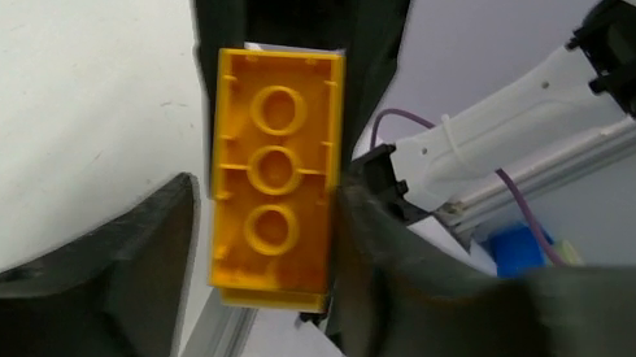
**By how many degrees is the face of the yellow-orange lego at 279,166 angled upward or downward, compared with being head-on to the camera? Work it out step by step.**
Normal (right, down, forward): x=0.02, y=0.08, z=-1.00
Result: 3° down

